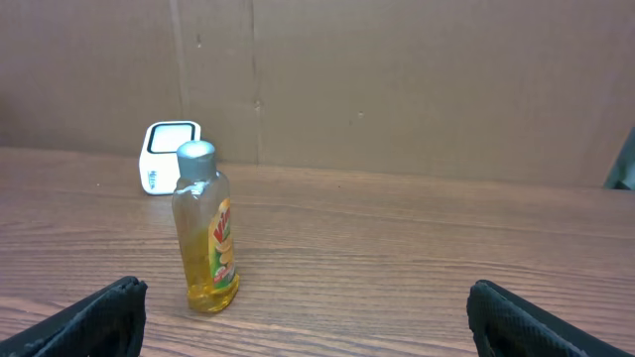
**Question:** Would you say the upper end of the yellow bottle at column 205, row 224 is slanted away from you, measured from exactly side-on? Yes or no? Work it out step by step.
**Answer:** Ends: upper column 195, row 141; lower column 215, row 311
Axis, lower to upper (right, down, forward): (0.02, -0.94, -0.35)
Result: No.

